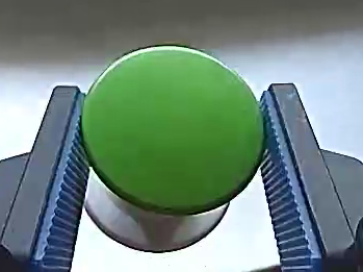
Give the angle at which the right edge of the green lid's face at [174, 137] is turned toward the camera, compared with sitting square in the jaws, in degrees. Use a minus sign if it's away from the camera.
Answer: -3
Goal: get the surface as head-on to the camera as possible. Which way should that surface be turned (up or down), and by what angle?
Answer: Turn it down by 20 degrees
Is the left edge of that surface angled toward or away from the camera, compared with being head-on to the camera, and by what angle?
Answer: Toward by 4 degrees
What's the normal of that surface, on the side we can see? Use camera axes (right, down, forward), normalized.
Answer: [0.08, -0.35, -0.93]
